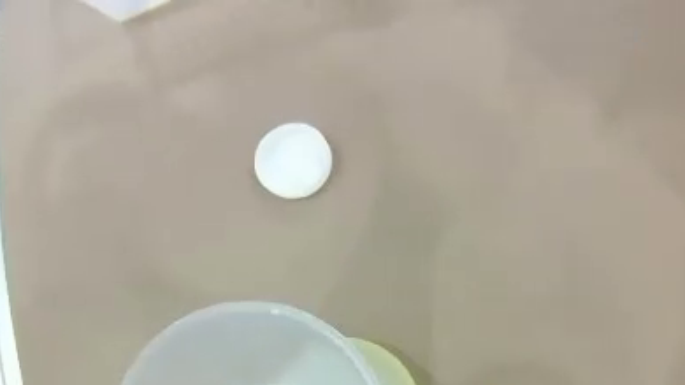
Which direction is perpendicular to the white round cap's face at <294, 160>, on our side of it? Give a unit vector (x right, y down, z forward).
(-0.23, -0.31, -0.92)
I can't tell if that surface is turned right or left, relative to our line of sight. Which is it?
Left.
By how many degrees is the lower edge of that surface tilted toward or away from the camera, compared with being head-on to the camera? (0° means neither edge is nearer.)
Toward the camera by 22°.
